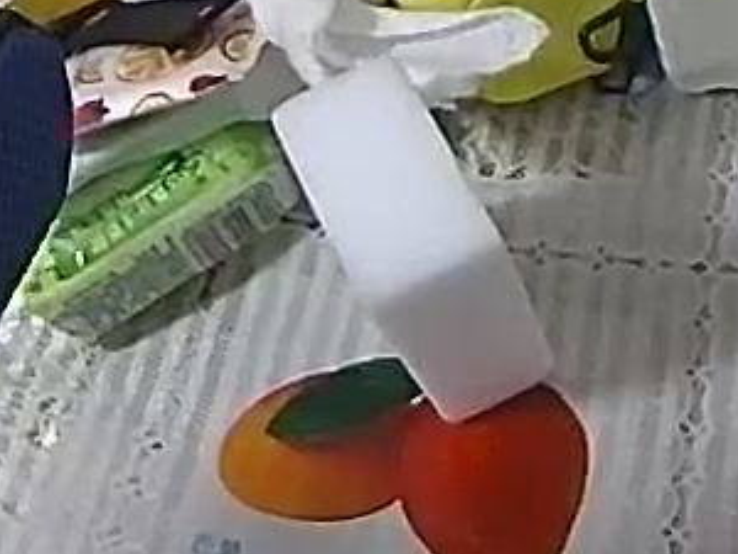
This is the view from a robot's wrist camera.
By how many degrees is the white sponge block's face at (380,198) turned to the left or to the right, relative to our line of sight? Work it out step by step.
Normal (right, down, forward): [-0.20, -0.35, -0.92]
Result: 12 deg to the left.
